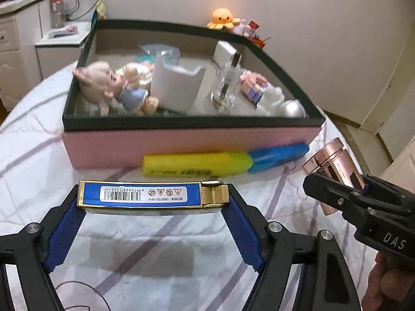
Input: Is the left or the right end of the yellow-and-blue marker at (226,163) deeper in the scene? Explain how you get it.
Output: Ends: right (309,150); left (141,170)
Axis, left to right (right, down, forward): [0.90, -0.07, 0.44]
Result: The right end.
